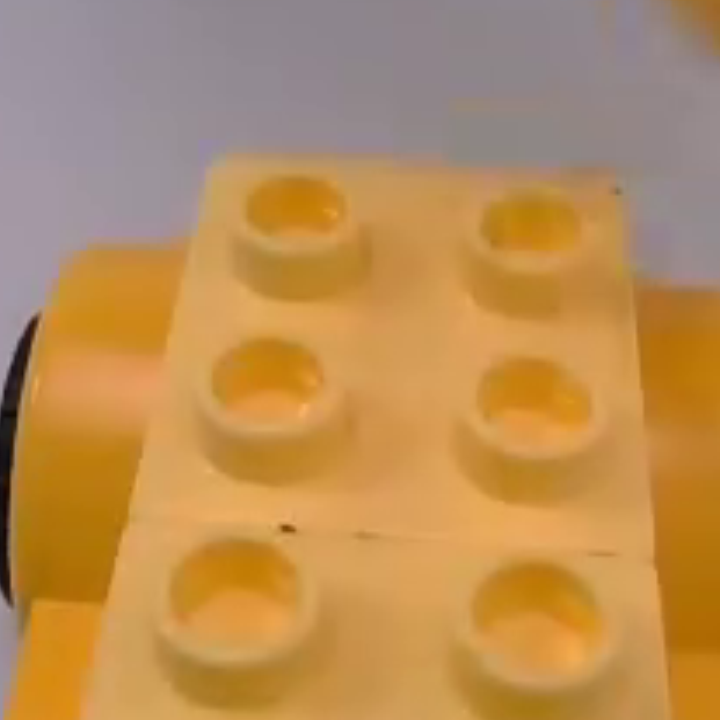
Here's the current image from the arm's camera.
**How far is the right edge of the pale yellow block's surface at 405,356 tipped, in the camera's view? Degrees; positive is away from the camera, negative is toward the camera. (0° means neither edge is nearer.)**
6

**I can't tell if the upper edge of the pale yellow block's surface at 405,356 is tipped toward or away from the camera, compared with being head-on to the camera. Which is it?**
Away from the camera.

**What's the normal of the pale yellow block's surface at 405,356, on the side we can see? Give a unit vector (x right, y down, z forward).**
x=0.05, y=-0.65, z=-0.76

